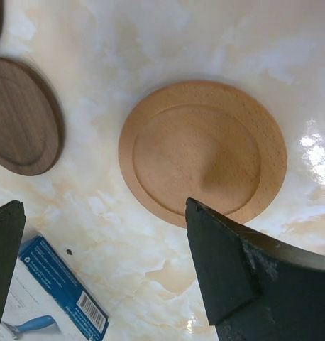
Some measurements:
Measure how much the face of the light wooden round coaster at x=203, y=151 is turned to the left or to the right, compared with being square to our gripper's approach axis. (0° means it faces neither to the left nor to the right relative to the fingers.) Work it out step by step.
Normal (right, down, forward): [-0.28, 0.45, -0.85]
Fingers: [-0.13, -0.76, 0.63]
Result: to the left by 27°
